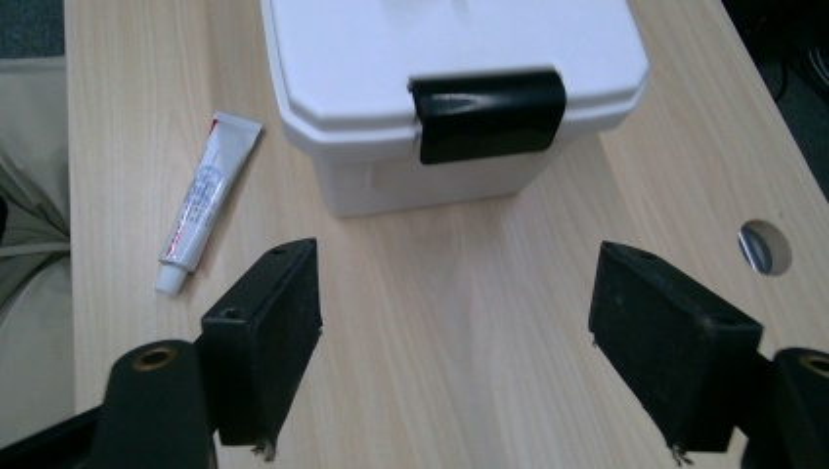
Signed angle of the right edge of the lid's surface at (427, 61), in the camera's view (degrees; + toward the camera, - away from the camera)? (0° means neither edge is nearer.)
-12
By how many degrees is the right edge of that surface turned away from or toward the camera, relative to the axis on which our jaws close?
7° away
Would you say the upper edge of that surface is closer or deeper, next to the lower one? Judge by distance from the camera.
deeper
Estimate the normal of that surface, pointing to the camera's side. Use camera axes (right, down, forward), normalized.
[0.14, -0.27, -0.95]
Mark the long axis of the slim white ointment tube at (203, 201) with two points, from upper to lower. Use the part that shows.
(241, 115) and (163, 291)
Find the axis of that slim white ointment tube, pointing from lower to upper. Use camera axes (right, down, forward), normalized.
[0.19, -0.90, 0.39]
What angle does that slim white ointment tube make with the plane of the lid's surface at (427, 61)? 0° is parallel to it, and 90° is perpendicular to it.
6°
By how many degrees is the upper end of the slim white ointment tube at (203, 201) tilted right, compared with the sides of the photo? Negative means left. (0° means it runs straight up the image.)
24
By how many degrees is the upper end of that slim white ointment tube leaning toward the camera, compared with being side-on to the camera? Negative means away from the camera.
-20
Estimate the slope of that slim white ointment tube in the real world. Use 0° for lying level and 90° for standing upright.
4°
